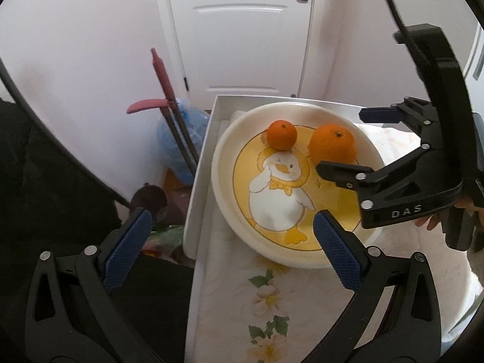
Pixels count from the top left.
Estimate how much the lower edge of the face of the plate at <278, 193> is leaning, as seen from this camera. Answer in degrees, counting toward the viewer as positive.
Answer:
25
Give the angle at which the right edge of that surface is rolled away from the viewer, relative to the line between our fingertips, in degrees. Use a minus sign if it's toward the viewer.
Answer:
-2
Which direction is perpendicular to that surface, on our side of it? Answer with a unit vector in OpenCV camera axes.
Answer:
x=0.01, y=-0.47, z=-0.88
